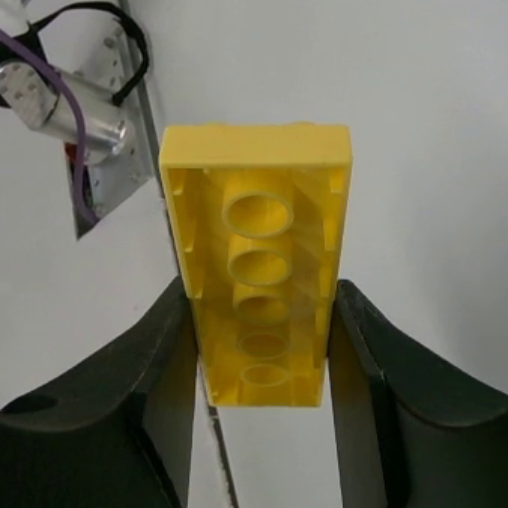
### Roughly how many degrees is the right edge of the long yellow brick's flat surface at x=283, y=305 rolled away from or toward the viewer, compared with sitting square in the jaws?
0°.

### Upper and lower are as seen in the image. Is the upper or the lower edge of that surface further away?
The lower edge.

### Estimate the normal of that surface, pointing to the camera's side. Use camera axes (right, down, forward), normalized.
[-0.01, 0.75, -0.66]

